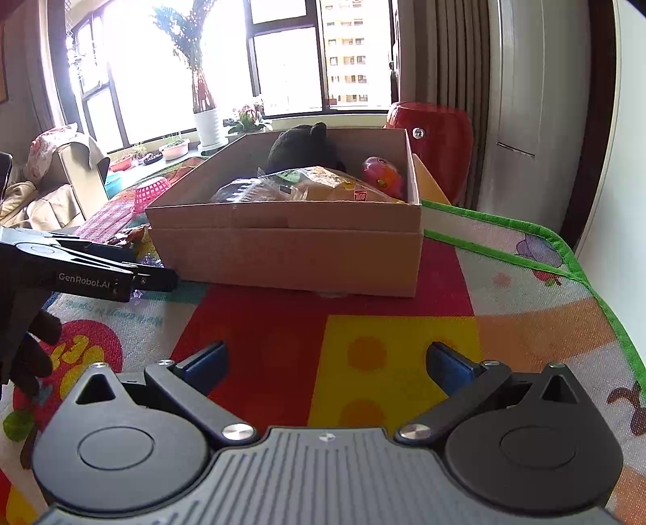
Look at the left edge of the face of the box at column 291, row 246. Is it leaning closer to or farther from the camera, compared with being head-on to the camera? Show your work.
Normal (right, down, forward): x=-0.18, y=0.57, z=-0.80
Result: Farther from the camera
